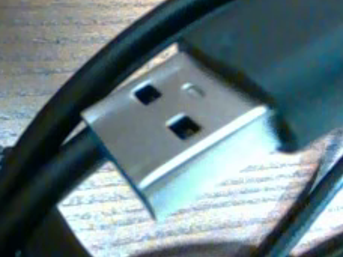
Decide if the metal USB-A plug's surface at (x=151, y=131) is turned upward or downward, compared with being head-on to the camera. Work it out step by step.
Normal (right, down, forward): [-0.08, -0.55, -0.83]
Result: Up.
